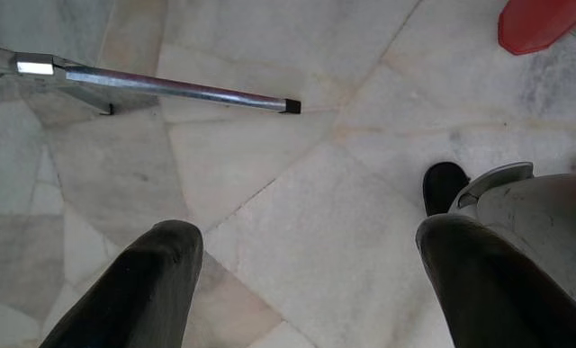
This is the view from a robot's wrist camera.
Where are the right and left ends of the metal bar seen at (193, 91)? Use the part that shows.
(300, 107) and (65, 72)
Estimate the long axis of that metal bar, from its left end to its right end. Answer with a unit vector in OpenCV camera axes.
[0.75, -0.01, 0.66]
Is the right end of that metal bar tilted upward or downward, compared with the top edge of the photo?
down
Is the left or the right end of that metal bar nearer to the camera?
the left end
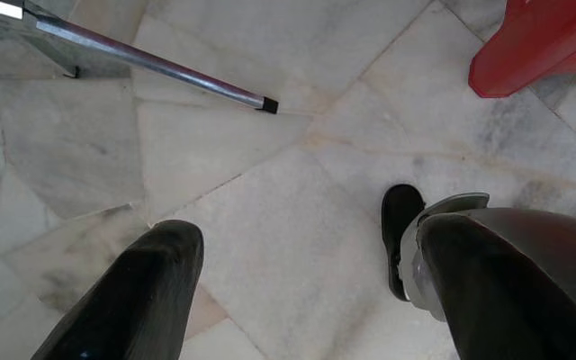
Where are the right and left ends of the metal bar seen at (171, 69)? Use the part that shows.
(277, 109) and (34, 18)
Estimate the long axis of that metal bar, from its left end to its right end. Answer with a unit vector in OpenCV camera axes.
[0.67, 0.11, 0.73]
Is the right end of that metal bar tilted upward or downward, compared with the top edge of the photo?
down
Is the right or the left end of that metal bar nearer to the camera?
the left end
